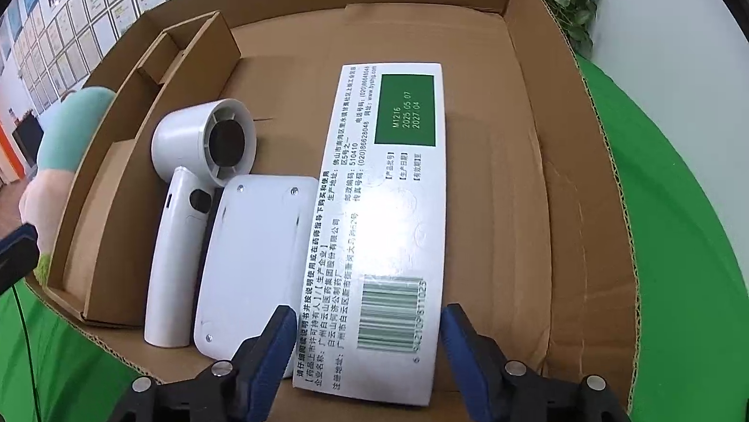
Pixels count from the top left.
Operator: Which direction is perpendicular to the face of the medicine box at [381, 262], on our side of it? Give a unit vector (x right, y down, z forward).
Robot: x=-0.11, y=-0.38, z=-0.92
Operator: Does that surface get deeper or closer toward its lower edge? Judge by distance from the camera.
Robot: closer
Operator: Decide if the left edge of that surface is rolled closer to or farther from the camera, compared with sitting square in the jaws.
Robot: farther from the camera
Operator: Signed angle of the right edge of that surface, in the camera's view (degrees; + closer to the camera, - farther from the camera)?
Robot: 5
